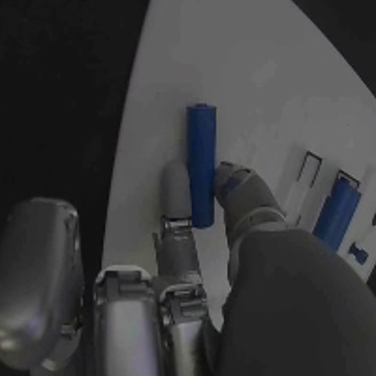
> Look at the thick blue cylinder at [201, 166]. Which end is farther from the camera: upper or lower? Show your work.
Ends: lower [203, 228]; upper [199, 104]
Axis, upper to lower (right, down, forward): [0.07, 0.89, 0.44]
Result: The lower end
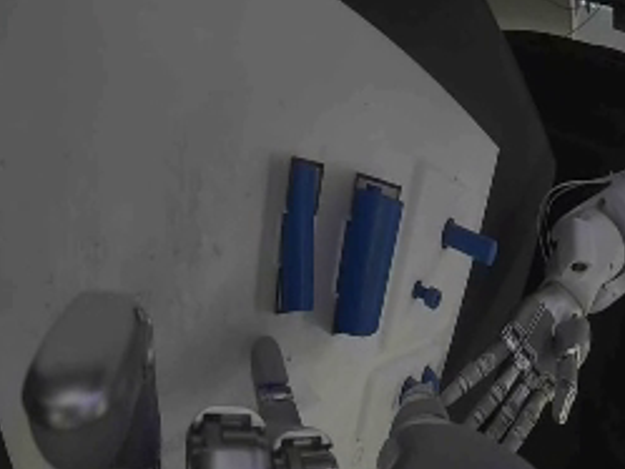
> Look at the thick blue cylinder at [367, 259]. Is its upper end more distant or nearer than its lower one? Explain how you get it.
Ends: upper [381, 181]; lower [353, 335]
Axis, lower to upper (right, down, forward): [0.17, -0.98, -0.13]
Result: Nearer
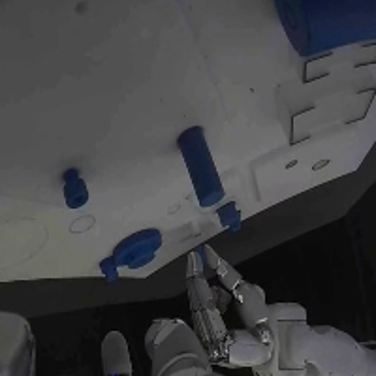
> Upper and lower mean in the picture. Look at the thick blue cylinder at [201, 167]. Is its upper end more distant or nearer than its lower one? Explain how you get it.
Ends: upper [187, 129]; lower [214, 204]
Axis, lower to upper (right, down, forward): [-0.34, -0.85, 0.40]
Result: More distant
